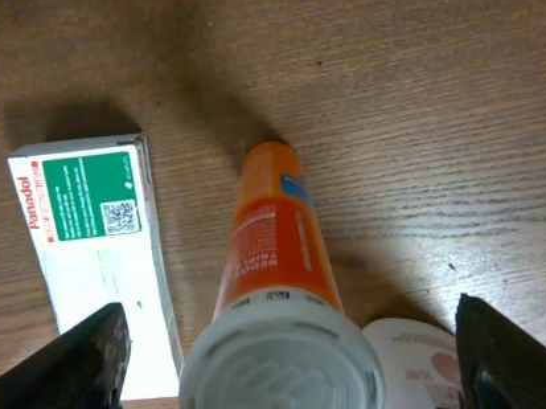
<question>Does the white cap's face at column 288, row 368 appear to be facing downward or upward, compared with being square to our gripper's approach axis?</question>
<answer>Up.</answer>
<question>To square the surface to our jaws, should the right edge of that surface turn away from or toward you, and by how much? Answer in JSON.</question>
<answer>{"turn": "toward", "degrees": 2}</answer>
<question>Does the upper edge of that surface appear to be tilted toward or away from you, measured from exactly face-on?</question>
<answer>Toward.</answer>
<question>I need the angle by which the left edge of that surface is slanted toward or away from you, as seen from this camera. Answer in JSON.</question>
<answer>{"direction": "toward", "degrees": 4}</answer>
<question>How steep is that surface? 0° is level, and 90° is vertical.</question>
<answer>4°.</answer>
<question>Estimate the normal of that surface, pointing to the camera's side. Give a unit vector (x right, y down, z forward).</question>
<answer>[0.02, 0.29, -0.96]</answer>
